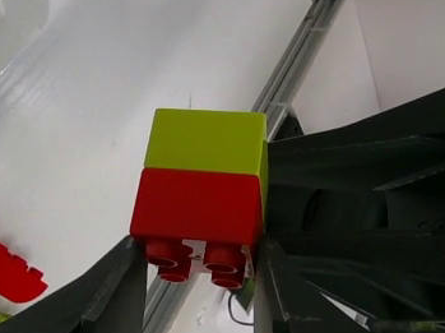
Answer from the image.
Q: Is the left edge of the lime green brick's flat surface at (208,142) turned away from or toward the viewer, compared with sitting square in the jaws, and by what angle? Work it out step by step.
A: Normal (right, down, forward): [-0.05, -0.40, -0.91]
Line between the fingertips: [1.00, 0.01, 0.02]
Result: 4 degrees away from the viewer.
